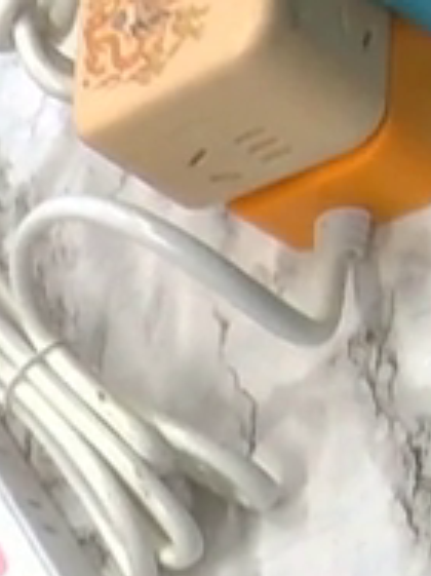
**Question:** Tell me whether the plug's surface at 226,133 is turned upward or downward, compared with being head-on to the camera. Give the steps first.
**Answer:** Normal (right, down, forward): (0.03, 0.89, -0.46)
Result: Down.

